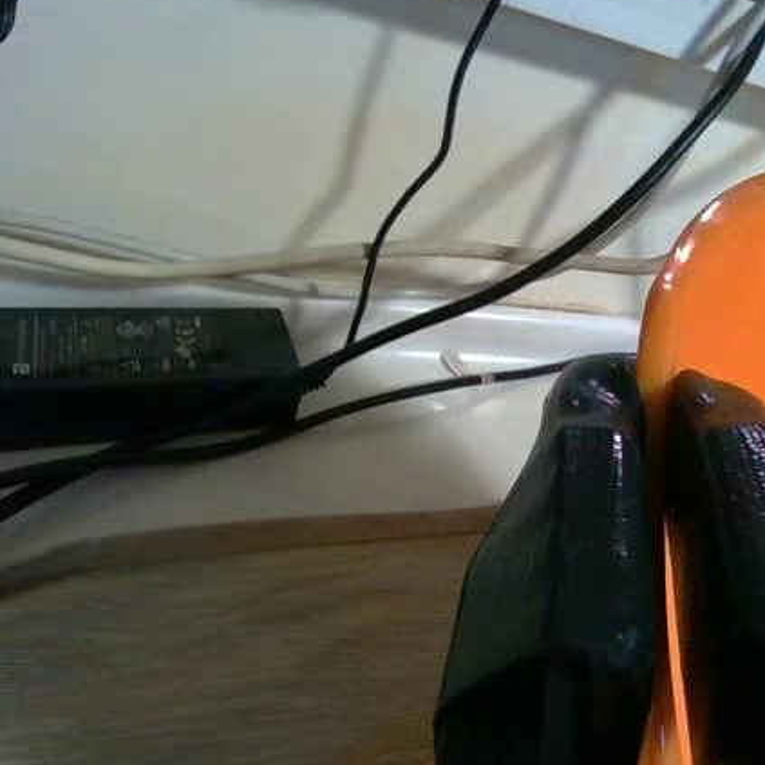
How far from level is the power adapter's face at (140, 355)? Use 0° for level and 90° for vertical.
6 deg.

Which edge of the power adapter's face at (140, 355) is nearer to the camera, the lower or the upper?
Lower.

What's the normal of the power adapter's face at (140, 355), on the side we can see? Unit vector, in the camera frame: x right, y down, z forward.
(0.21, -0.70, -0.68)

